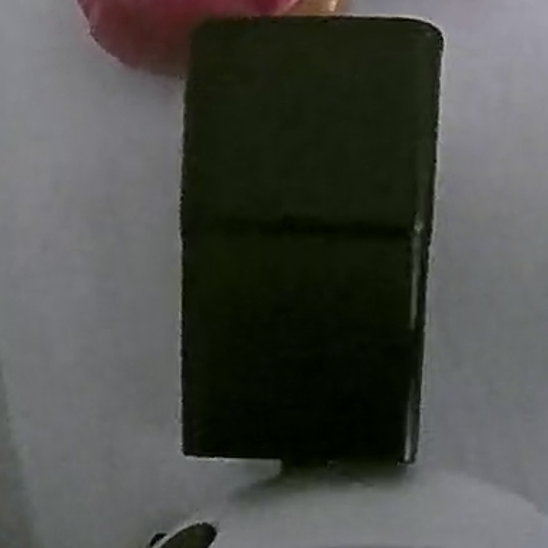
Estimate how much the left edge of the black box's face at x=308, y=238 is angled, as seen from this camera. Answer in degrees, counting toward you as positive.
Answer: -5
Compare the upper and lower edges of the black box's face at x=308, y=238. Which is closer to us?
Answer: lower
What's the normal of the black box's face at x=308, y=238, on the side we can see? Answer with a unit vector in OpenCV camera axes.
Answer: (-0.12, -0.14, -0.98)
